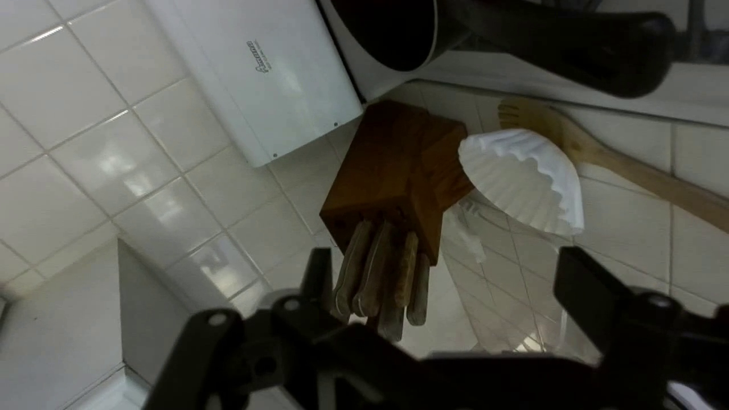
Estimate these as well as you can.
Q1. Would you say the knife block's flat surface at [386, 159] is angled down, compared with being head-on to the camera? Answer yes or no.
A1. no

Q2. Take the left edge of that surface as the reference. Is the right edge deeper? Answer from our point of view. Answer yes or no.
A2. no

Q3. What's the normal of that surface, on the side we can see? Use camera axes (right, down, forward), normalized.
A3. (-0.36, -0.75, -0.56)

